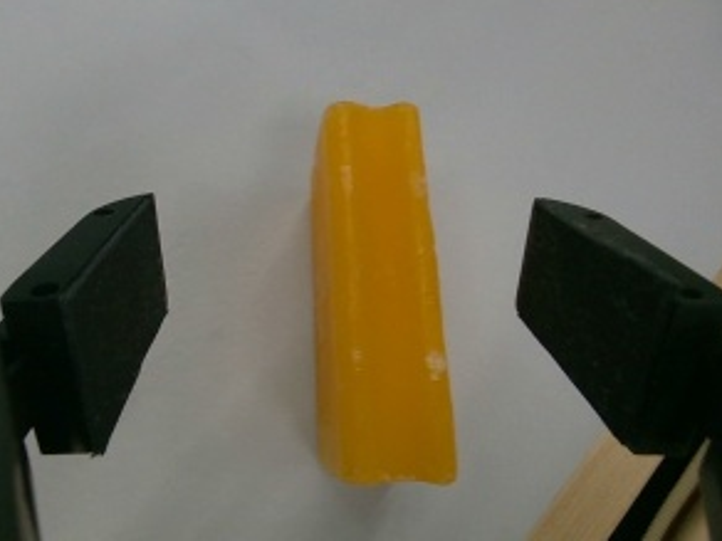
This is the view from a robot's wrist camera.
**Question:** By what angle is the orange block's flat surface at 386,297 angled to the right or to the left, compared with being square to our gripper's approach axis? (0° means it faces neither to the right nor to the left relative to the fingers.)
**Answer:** 0°

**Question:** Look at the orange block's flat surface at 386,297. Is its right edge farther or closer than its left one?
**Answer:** Farther

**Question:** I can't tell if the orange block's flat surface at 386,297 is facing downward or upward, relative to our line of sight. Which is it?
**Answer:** Up

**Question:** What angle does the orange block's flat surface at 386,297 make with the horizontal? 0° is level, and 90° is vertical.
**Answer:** 5°

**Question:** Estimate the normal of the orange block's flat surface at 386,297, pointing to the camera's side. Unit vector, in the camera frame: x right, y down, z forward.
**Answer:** x=0.10, y=-0.27, z=-0.96

